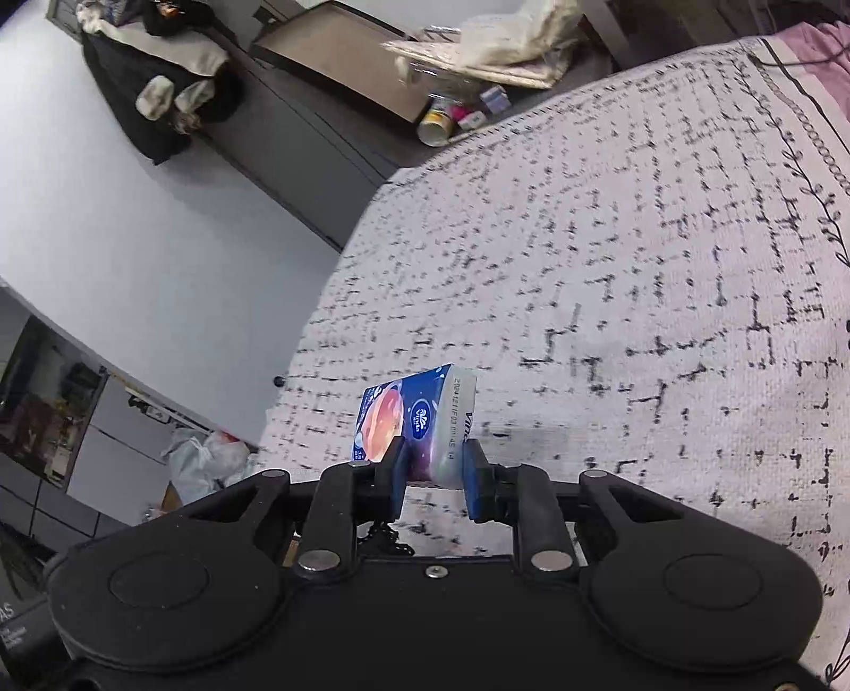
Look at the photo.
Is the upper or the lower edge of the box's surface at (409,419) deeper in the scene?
upper
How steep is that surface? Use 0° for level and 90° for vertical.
10 degrees
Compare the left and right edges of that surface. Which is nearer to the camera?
right
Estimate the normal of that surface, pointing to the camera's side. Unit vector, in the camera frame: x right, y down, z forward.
x=-0.78, y=-0.36, z=-0.52
